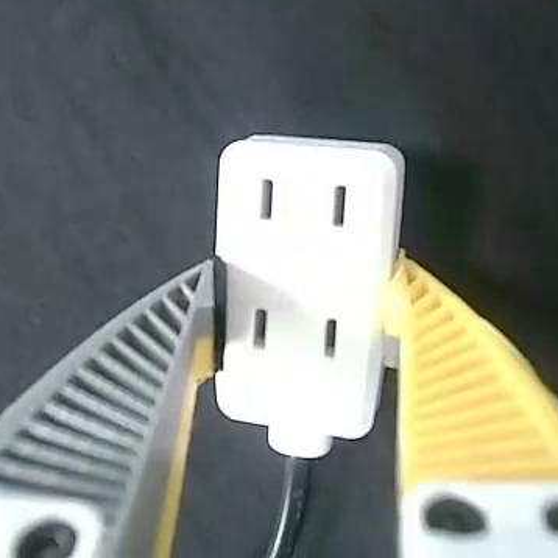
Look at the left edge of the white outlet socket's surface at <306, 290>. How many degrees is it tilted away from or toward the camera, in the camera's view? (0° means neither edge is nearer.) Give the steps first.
Normal (right, down, forward): (-0.26, 0.26, -0.93)
Result: 13 deg away from the camera
